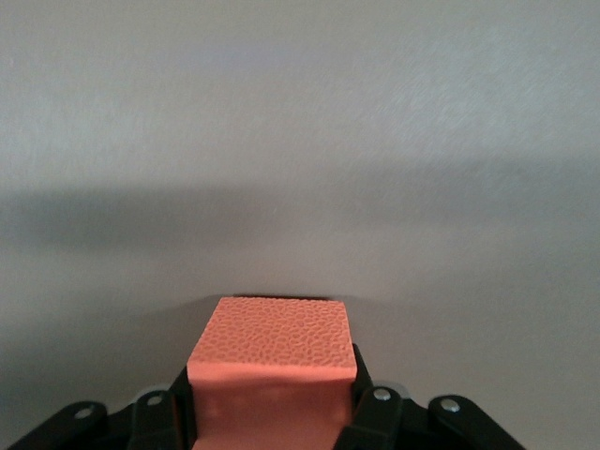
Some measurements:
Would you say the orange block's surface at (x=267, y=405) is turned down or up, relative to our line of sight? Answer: down
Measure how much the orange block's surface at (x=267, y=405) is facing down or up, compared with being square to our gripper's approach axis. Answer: 9° down
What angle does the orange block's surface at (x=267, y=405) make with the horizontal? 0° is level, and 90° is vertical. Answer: 6°
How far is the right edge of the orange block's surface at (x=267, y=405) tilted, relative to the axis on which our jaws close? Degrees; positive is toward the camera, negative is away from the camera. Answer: -3
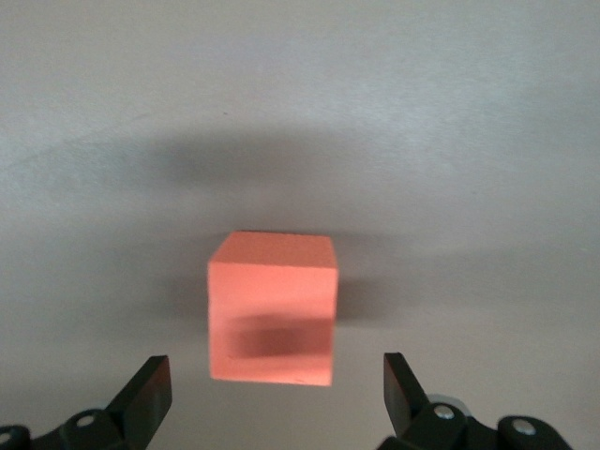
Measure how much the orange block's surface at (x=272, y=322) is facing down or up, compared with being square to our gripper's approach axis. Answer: 5° down
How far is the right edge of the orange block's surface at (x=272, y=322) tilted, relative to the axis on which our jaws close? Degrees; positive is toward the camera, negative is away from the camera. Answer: 3
